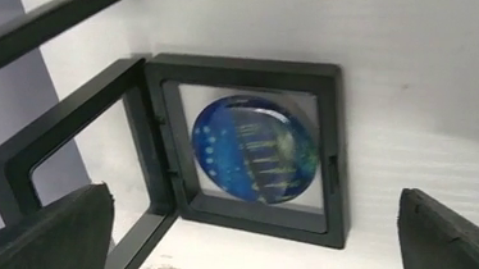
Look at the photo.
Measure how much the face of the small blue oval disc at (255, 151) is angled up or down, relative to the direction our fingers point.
22 degrees up
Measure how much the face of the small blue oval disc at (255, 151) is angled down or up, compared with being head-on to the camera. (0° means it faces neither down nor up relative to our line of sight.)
30 degrees down
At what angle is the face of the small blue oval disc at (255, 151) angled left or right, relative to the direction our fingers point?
17 degrees left
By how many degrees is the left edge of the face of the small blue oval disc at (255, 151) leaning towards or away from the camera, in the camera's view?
21 degrees away
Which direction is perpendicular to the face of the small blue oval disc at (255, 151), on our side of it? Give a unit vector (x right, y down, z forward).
x=-0.33, y=0.45, z=-0.83
